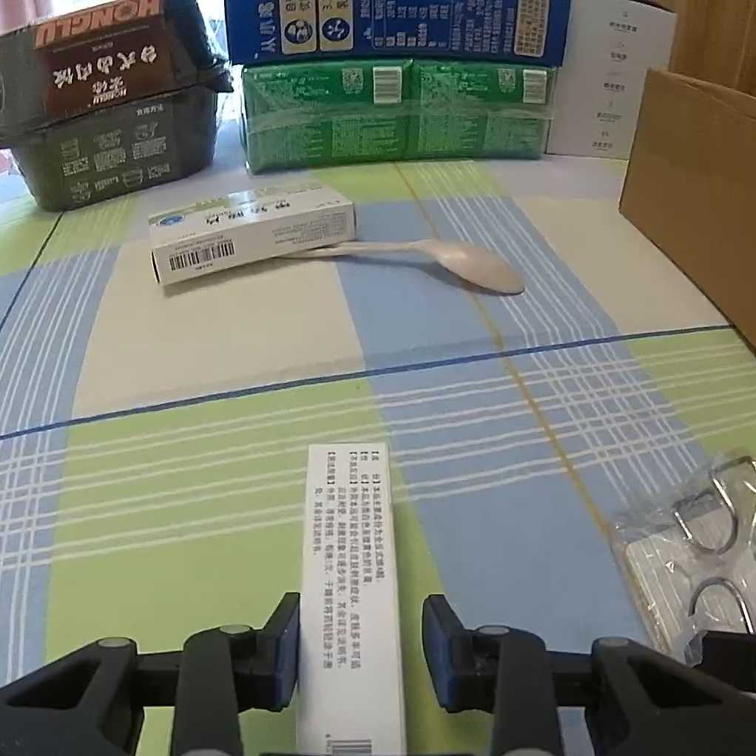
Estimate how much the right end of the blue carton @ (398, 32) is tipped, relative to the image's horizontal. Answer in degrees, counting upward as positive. 0
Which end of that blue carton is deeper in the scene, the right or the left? The right end
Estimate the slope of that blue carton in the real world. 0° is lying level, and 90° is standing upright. 1°
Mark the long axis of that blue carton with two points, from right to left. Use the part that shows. (568, 44) and (228, 46)
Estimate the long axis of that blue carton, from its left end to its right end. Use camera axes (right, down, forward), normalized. x=0.97, y=-0.15, z=0.17
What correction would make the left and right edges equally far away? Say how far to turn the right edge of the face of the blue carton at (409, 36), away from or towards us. Turn it 16° towards us
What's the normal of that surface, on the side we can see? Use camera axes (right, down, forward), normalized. x=0.22, y=0.66, z=-0.71
